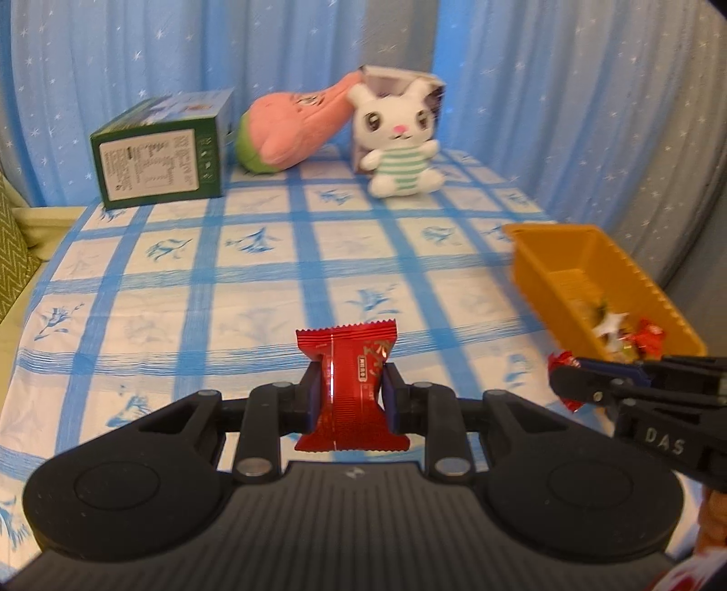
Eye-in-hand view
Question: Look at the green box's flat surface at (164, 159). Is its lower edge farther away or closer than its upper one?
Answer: Farther away

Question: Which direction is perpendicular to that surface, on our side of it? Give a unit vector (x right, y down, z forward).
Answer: x=0.25, y=0.65, z=-0.72

